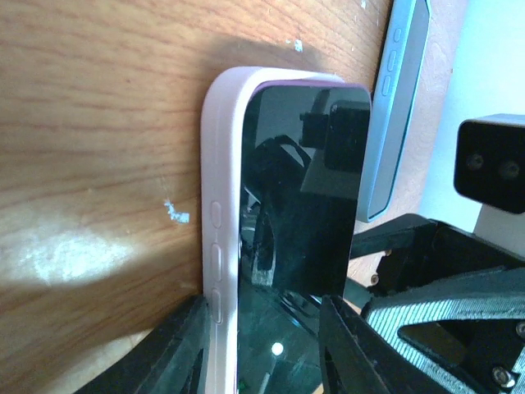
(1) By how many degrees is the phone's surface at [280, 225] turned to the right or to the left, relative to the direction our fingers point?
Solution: right by 43°
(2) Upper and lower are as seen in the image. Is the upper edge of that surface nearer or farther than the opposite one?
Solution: nearer
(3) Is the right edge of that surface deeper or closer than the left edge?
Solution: deeper
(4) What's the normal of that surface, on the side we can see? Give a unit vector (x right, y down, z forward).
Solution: x=0.68, y=0.27, z=-0.68
